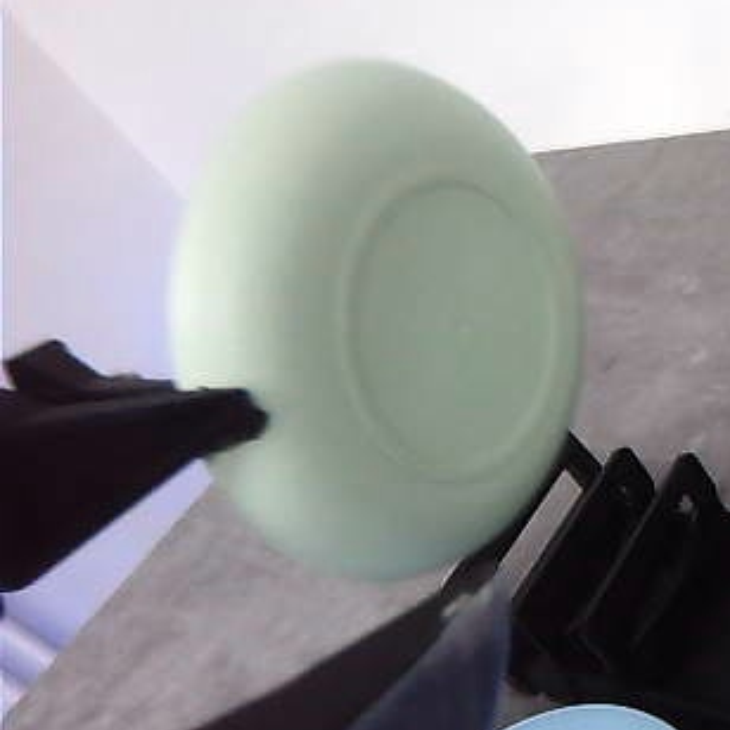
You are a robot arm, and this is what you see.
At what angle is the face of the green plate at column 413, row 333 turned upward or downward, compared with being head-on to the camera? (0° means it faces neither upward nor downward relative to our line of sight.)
2 degrees downward.
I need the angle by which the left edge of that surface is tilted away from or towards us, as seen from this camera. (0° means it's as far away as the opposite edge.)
38 degrees towards us.
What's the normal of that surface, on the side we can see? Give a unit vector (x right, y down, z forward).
(0.58, 0.04, -0.81)
